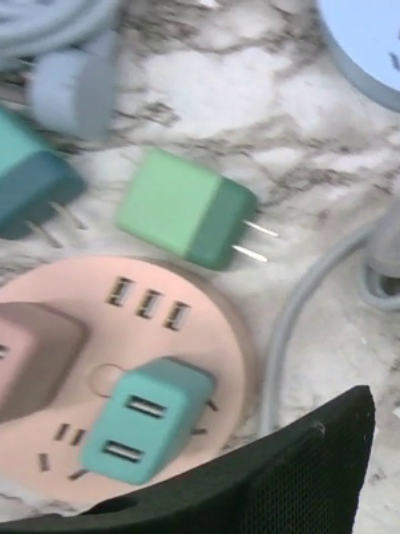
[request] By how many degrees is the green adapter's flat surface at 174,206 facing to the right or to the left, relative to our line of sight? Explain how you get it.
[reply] Normal (right, down, forward): (-0.29, -0.08, -0.95)
Result: To the left by 19°
